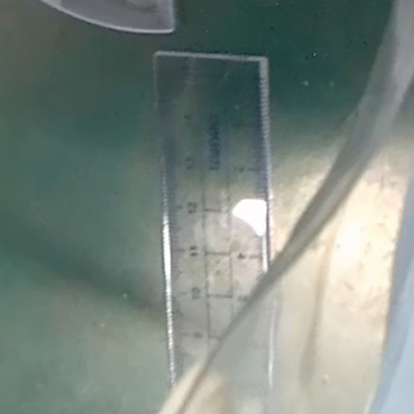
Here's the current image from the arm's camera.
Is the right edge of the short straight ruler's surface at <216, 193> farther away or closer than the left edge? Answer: closer
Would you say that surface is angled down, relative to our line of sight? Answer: yes
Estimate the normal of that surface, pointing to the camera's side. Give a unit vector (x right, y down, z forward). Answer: x=-0.42, y=0.44, z=-0.80
